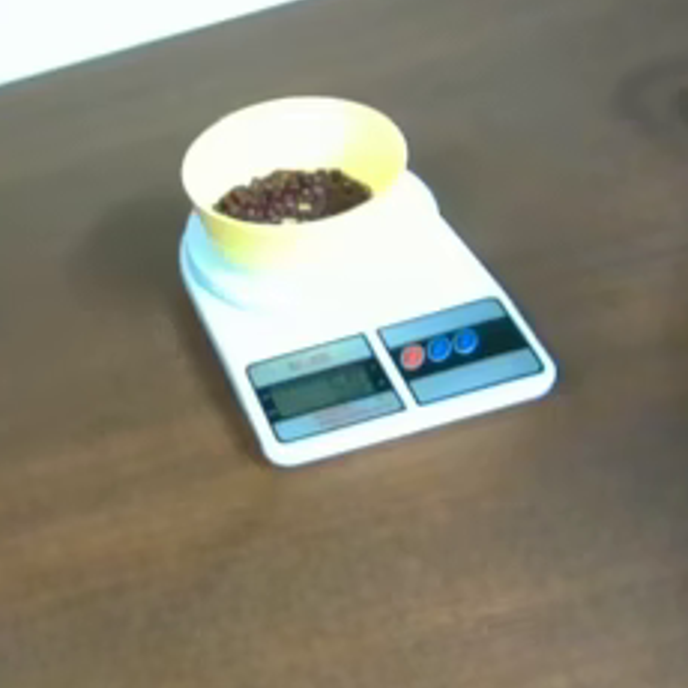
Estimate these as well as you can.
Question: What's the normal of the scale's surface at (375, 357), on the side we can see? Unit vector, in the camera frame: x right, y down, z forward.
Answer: (0.08, -0.64, -0.76)

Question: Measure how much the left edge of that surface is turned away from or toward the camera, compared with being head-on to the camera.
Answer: Toward by 7°

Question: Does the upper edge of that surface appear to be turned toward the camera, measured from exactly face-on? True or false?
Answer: False

